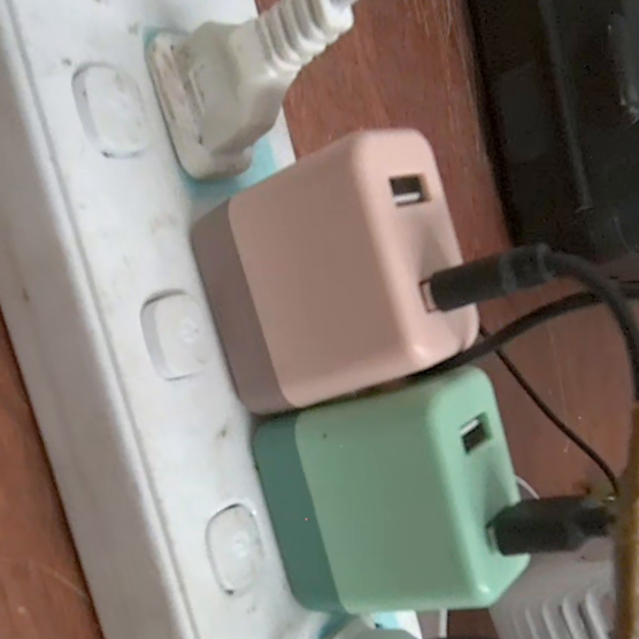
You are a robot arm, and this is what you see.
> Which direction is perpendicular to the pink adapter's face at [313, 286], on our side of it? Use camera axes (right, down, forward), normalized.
(-0.53, 0.16, -0.83)
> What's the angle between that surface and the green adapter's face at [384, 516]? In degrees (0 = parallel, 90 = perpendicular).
1°
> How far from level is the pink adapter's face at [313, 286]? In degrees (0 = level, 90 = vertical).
88°
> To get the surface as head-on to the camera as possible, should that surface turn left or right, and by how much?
turn it right by 33°
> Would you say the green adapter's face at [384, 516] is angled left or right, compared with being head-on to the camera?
left
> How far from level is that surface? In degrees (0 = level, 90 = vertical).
87°
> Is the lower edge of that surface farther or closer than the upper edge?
farther
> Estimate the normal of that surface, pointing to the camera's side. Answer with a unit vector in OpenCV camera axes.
(-0.51, 0.16, -0.84)
